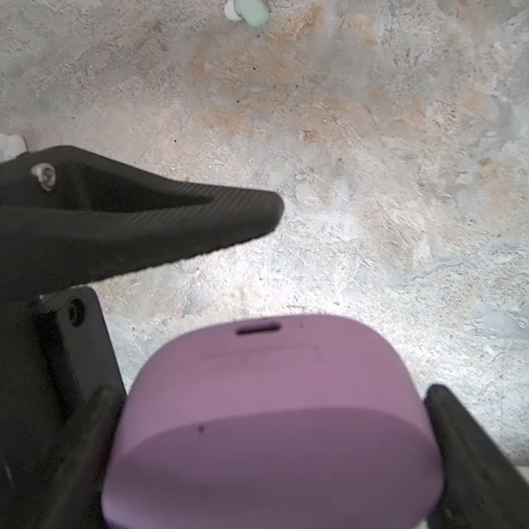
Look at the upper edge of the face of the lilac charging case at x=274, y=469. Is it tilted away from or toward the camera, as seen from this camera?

Toward the camera

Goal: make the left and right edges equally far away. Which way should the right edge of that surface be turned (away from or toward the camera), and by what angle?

Turn it toward the camera by 3 degrees

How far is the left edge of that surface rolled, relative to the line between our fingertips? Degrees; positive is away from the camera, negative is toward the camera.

-1

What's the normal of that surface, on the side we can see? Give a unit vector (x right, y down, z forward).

x=0.02, y=0.49, z=-0.87

